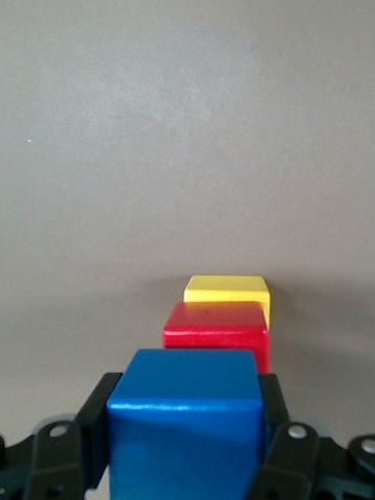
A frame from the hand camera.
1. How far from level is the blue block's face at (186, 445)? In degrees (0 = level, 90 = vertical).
3 deg
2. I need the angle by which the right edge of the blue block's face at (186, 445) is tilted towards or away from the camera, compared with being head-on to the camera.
towards by 4 deg
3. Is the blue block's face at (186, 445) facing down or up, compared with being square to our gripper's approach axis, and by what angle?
up by 1 deg
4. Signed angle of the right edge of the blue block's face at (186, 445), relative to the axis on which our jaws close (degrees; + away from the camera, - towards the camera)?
0
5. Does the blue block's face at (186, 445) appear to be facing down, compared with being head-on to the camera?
yes
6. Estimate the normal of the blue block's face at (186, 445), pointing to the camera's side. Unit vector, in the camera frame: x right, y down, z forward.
x=-0.07, y=0.10, z=-0.99
